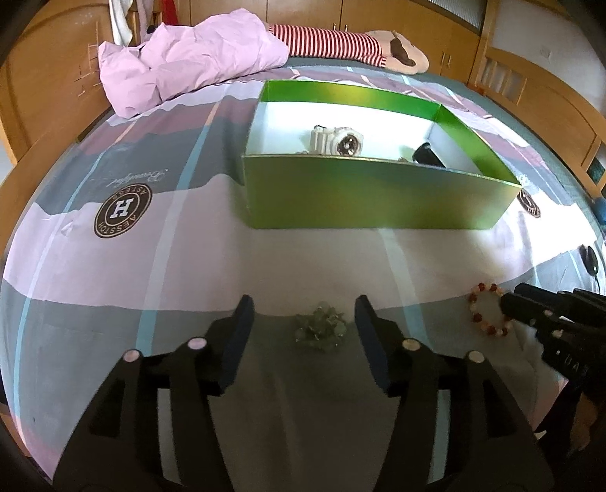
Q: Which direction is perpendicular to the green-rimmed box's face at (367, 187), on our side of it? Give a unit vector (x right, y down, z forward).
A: x=0.06, y=0.82, z=-0.57
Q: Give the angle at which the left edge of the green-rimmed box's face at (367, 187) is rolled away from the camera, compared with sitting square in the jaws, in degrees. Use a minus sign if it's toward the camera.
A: -3
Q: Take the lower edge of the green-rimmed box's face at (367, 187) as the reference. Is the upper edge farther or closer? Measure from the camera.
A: closer
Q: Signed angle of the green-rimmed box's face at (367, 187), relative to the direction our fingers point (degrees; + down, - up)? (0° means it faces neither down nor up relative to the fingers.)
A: 38
